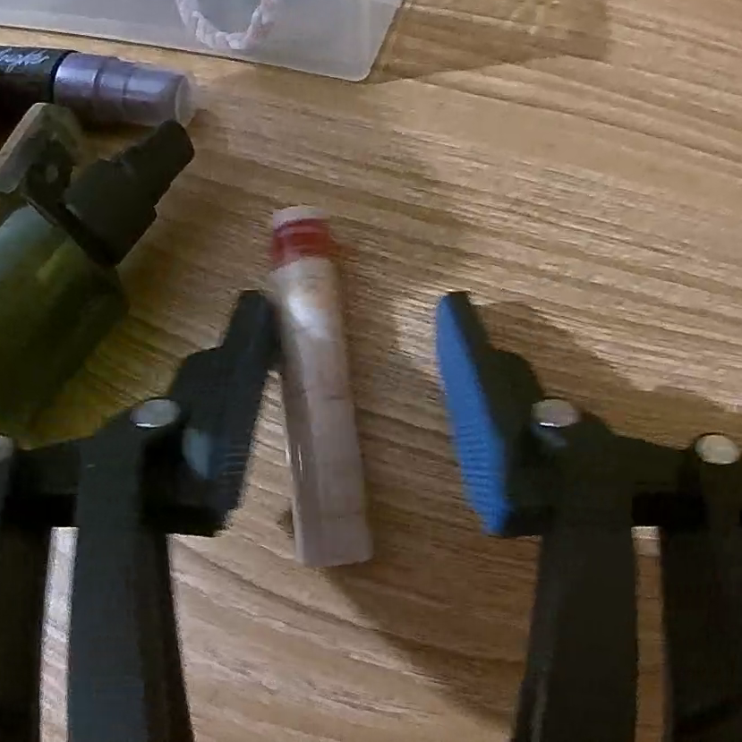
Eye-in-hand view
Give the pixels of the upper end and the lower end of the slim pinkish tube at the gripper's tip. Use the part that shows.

300,206 and 336,566

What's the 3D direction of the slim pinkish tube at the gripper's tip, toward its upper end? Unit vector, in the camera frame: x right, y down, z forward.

[-0.12, -0.98, 0.16]

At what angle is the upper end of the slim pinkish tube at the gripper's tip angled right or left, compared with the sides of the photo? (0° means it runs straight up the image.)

6 degrees left

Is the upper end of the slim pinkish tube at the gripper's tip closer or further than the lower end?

further

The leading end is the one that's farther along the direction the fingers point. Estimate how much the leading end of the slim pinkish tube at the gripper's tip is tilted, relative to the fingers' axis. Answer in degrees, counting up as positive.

45

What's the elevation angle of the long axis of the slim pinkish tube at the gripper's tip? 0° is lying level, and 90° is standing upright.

7 degrees

